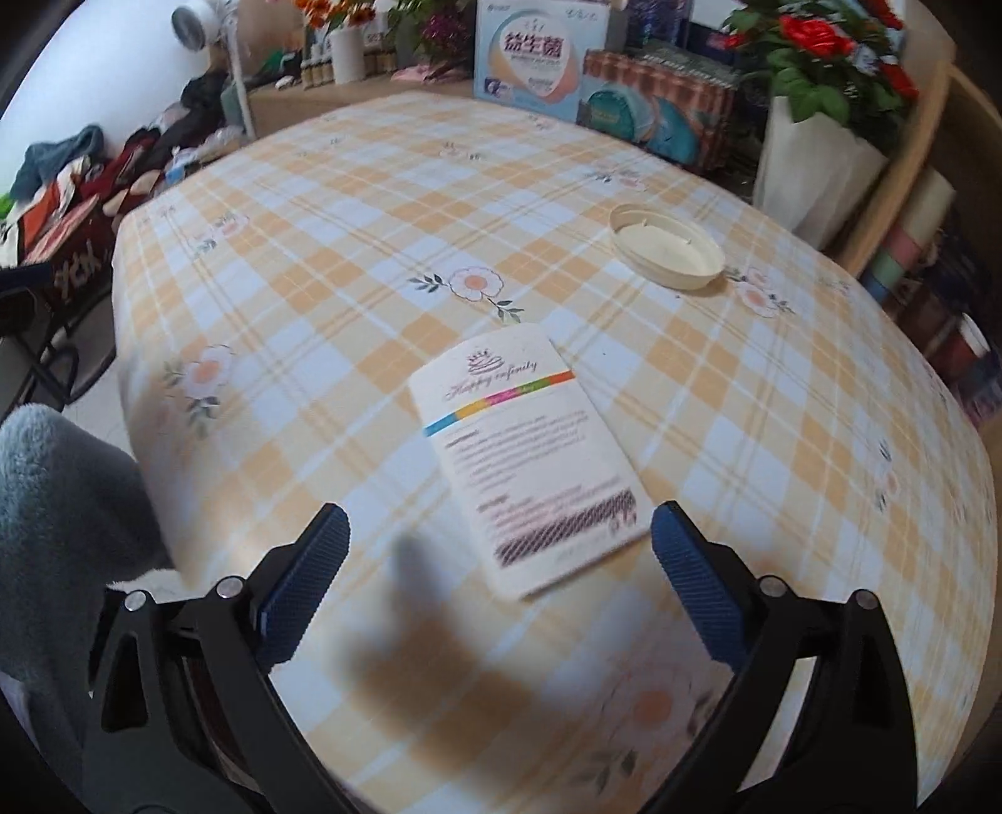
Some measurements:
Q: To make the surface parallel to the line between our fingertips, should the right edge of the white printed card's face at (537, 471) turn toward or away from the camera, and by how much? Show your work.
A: Normal (right, down, forward): (0.04, -0.53, -0.85)
Line between the fingertips: (1.00, 0.00, 0.00)
Result: turn it 2 degrees toward the camera
